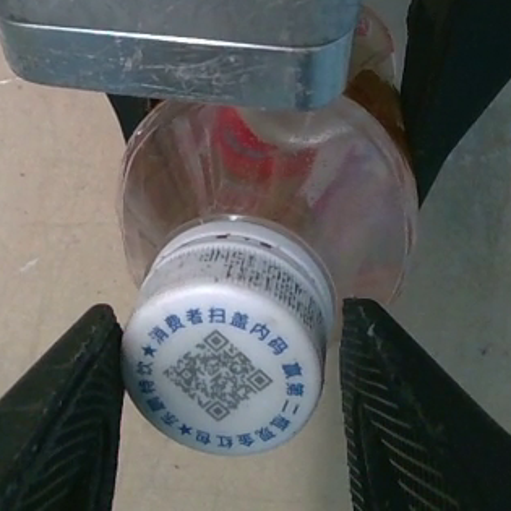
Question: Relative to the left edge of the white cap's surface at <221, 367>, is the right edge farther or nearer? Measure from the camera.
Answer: Nearer

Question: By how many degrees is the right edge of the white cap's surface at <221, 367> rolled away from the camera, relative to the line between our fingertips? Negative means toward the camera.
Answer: -8

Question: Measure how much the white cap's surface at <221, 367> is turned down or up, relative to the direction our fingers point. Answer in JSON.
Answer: {"direction": "up", "degrees": 13}

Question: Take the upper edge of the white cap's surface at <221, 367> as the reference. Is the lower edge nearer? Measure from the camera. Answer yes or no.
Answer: No

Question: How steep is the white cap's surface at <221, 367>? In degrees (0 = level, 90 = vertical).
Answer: 29 degrees

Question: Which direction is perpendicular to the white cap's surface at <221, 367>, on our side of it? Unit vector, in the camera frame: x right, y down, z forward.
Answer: x=-0.11, y=0.45, z=-0.89

